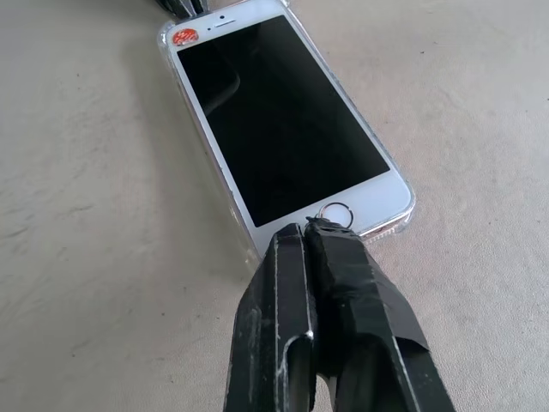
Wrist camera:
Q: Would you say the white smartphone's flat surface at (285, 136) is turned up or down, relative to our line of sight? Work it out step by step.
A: Normal (right, down, forward): (-0.03, -0.41, -0.91)
Result: Up
